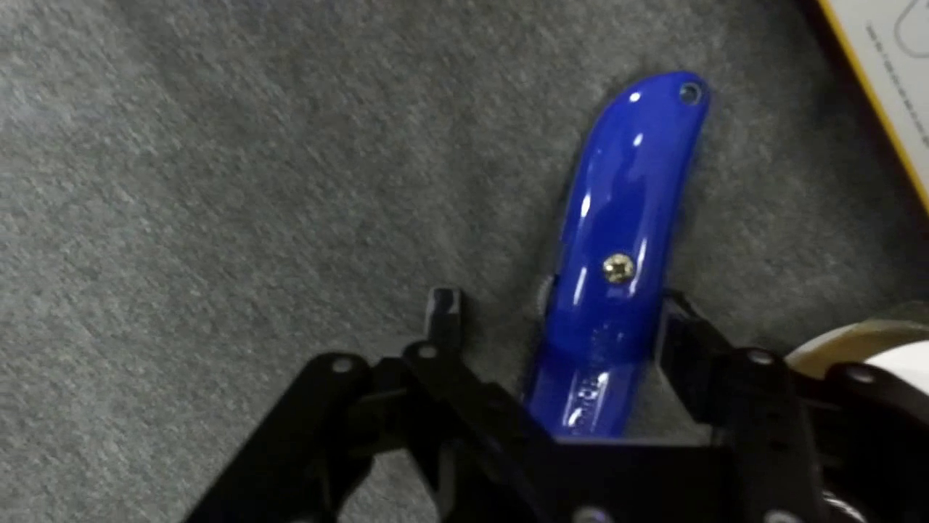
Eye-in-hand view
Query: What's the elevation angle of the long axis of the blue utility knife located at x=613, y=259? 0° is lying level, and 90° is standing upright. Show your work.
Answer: Ends: upper x=663, y=68; lower x=567, y=440
Axis, lower to upper (right, down, forward): [0.20, -0.97, -0.16]
Up: [0.01, 0.15, -0.99]
Result: 1°
